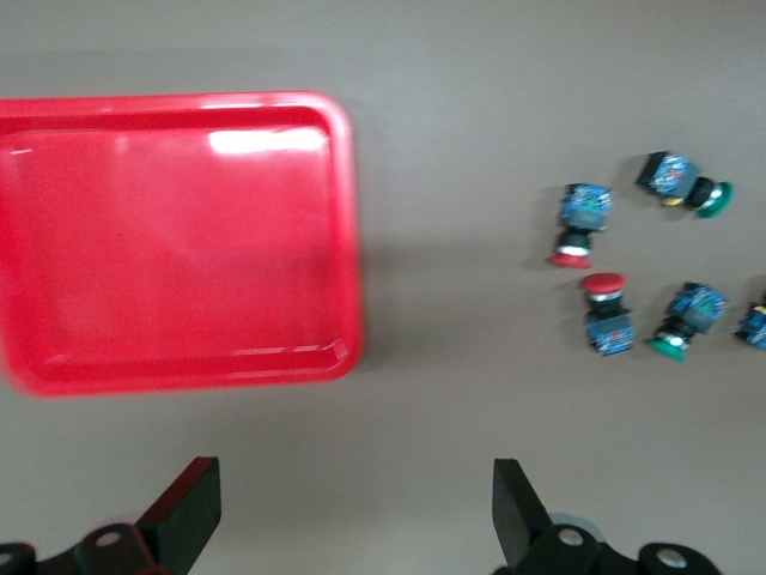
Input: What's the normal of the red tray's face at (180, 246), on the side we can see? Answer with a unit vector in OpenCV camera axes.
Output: (0.06, 0.22, -0.97)
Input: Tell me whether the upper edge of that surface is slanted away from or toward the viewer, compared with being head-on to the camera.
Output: toward
